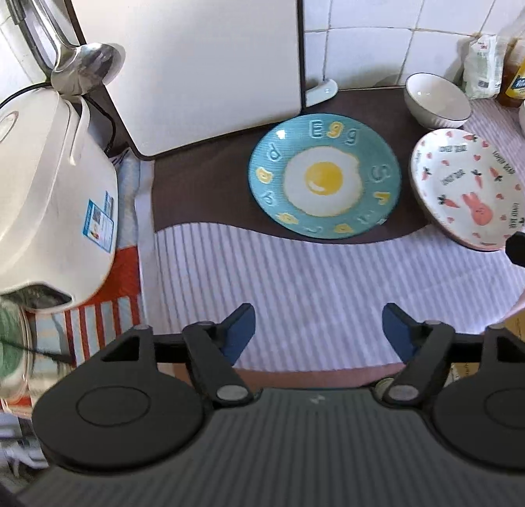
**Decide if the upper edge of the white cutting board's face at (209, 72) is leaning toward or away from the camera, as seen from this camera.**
toward

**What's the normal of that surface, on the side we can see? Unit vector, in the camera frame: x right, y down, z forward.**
(0.23, 0.84, -0.48)

